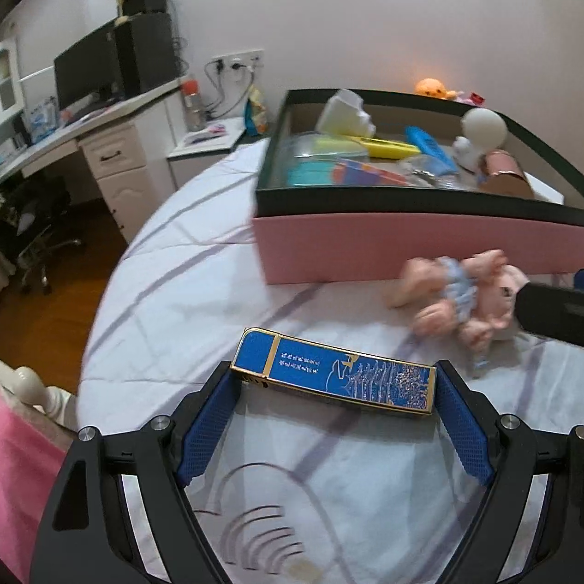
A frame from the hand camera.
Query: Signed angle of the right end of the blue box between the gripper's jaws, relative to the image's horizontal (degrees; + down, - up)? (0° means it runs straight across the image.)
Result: 12
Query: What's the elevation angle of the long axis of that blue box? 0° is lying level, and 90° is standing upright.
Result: 2°.
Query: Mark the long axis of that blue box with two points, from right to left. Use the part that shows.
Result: (x=436, y=391) and (x=235, y=348)
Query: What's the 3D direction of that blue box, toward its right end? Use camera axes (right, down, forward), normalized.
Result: x=0.96, y=0.21, z=-0.21
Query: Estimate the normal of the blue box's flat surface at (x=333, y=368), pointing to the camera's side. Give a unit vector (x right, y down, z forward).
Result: x=-0.08, y=-0.50, z=-0.86
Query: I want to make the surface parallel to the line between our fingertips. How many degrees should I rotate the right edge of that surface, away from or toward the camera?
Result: Turn it toward the camera by 2°.
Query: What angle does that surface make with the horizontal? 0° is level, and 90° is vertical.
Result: 10°.
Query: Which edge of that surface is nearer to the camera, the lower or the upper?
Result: Lower.
